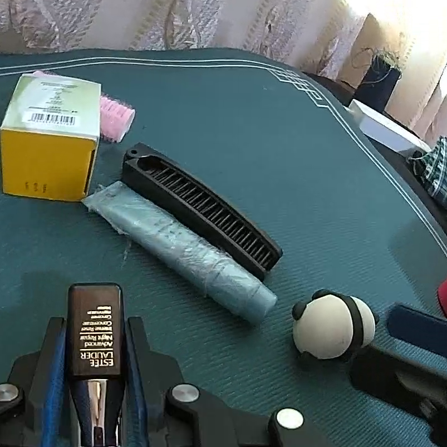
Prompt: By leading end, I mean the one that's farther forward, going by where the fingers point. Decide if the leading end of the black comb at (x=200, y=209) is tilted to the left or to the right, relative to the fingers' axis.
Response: left

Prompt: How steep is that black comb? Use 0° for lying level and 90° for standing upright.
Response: 1°

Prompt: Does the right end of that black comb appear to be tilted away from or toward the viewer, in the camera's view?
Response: toward

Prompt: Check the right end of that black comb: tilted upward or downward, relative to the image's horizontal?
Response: down

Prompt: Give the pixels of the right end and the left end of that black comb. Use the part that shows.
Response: (x=273, y=266) and (x=124, y=154)

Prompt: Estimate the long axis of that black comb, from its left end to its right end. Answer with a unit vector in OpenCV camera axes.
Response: x=0.79, y=0.60, z=-0.13

